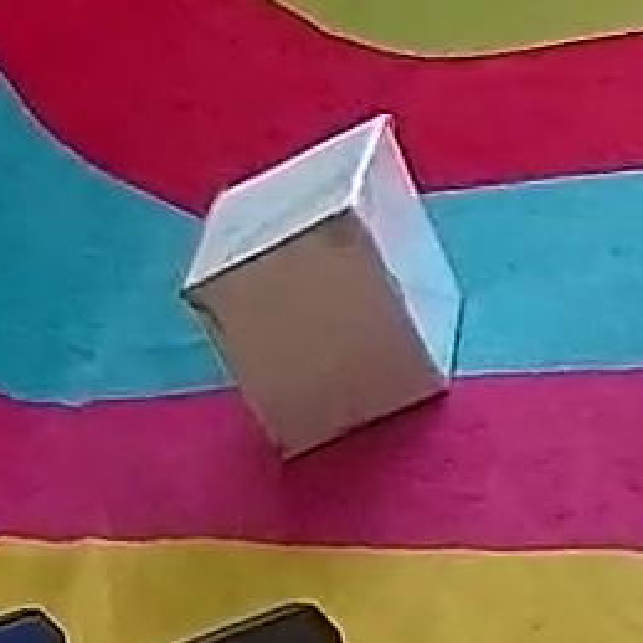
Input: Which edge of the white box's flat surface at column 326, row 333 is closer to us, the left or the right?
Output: the right edge
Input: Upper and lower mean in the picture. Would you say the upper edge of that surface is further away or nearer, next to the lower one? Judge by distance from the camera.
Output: nearer
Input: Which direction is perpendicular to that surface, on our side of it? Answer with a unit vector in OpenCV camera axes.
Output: x=-0.15, y=0.57, z=-0.81
